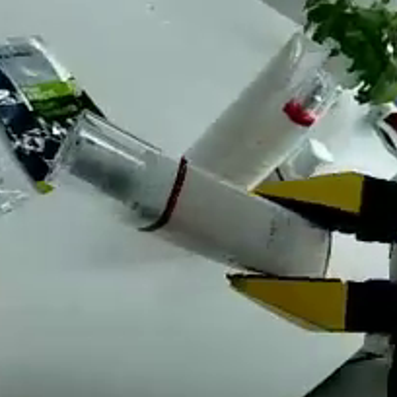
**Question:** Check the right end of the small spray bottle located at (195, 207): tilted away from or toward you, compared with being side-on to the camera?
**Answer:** away from me

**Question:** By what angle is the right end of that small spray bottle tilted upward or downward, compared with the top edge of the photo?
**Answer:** downward by 27°

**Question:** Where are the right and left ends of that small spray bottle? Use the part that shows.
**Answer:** (328, 267) and (67, 136)

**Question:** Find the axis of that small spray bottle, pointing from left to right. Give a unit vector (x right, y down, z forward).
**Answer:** x=0.80, y=0.42, z=0.43

